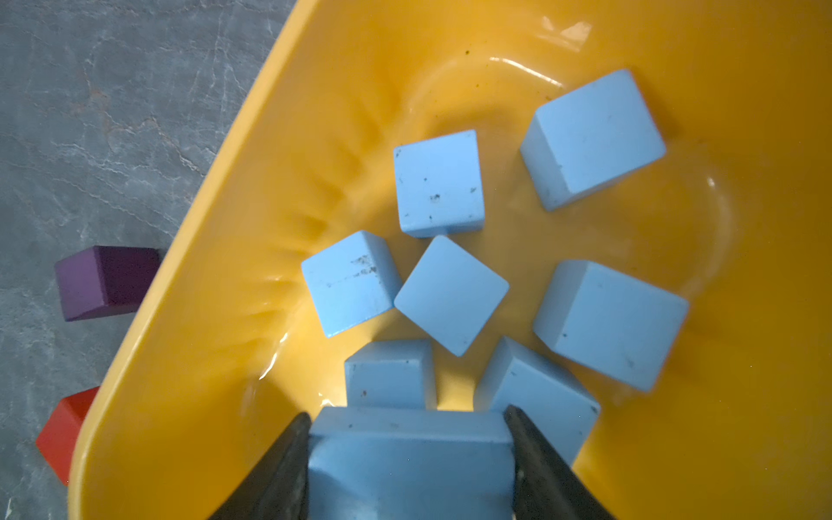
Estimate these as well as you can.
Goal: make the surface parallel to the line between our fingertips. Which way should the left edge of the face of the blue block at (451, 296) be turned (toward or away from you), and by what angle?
Turn it toward me by 11 degrees.

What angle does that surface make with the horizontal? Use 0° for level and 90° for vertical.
2 degrees.

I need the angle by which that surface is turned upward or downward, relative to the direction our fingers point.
Up by 26 degrees.

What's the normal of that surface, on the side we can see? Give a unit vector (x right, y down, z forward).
x=-0.17, y=0.01, z=-0.99

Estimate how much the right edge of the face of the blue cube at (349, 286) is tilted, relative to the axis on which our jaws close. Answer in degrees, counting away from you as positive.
-12

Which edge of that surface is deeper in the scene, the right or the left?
Left.

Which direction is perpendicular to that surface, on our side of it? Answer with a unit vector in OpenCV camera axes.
x=-0.19, y=0.01, z=-0.98

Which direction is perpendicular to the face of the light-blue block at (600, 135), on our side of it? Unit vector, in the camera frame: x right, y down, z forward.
x=-0.22, y=0.02, z=-0.98

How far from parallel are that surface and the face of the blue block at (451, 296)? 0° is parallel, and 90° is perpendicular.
3 degrees.

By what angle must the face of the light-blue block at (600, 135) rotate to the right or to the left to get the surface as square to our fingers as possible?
Turn it right by 15 degrees.

